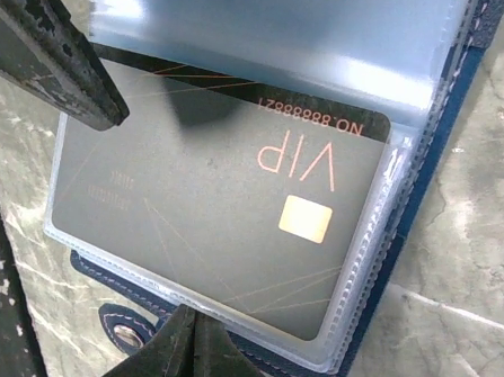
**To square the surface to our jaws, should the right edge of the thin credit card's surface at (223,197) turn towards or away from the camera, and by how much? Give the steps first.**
Normal (right, down, forward): x=-0.38, y=0.13, z=-0.92
Line between the fingertips: x=1.00, y=0.00, z=0.07
Result: turn it away from the camera by 26 degrees

